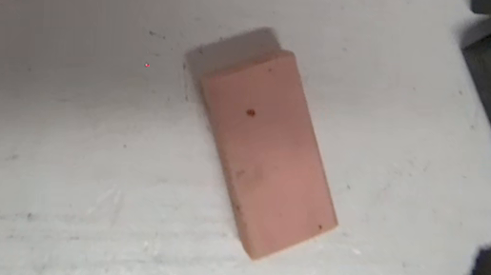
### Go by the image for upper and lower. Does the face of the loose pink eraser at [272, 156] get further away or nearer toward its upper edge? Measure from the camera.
Nearer.

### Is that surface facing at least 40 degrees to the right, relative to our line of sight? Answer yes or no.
No.

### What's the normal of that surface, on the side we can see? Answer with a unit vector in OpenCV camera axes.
x=0.29, y=0.21, z=-0.94

